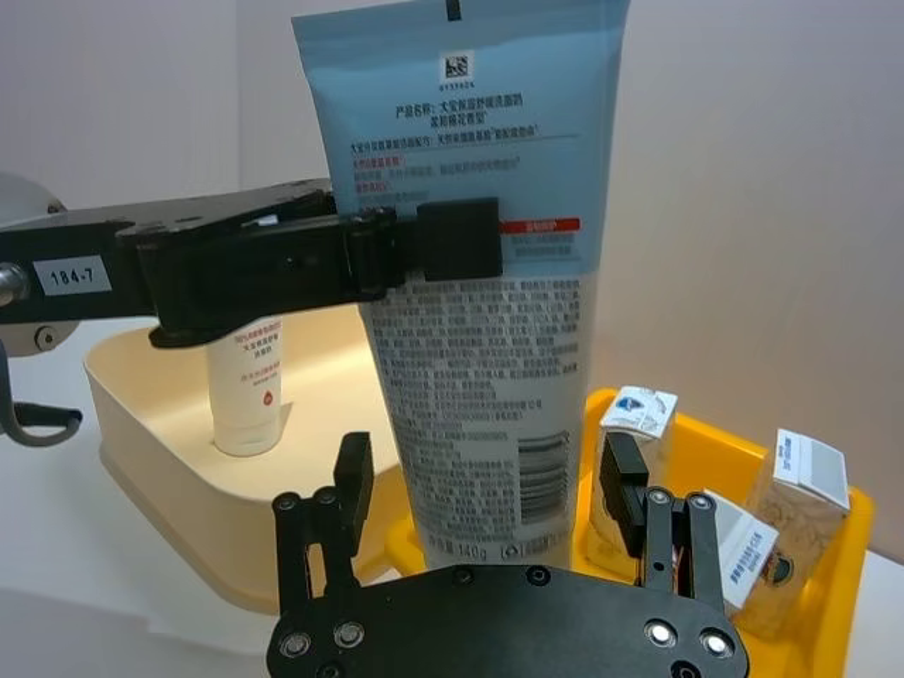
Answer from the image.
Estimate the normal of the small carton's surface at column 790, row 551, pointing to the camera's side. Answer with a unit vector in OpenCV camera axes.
(-0.56, 0.26, -0.79)

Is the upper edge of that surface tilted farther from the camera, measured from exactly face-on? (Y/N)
N

